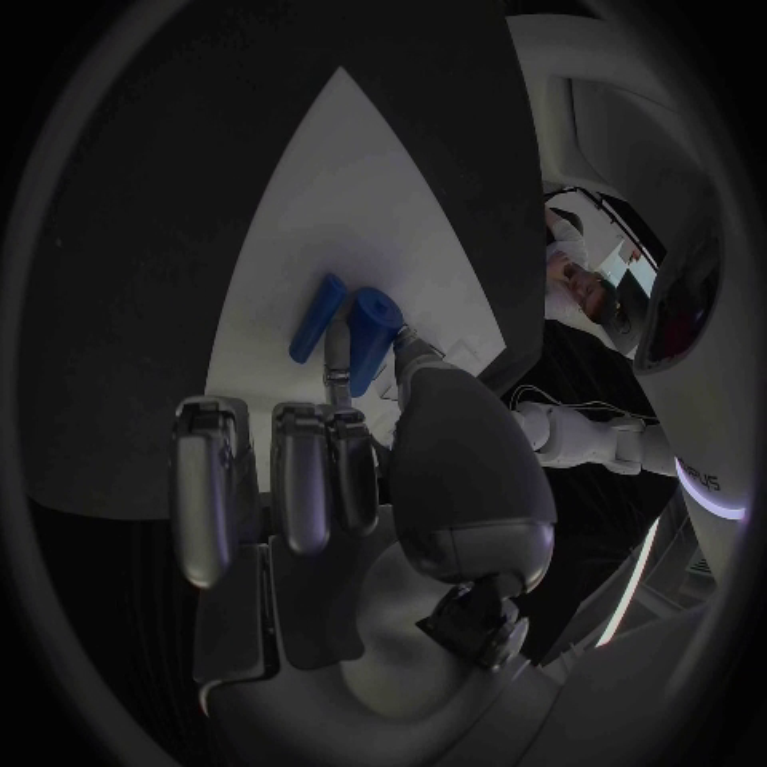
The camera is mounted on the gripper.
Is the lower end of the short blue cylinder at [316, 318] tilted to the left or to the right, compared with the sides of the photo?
Left.
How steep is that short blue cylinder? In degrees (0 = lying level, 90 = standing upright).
1°.
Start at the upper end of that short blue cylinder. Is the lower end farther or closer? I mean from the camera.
Farther.
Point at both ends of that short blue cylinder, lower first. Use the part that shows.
[294, 359] and [339, 278]
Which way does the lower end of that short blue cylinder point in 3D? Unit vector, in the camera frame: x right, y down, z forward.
x=-0.64, y=0.63, z=0.43
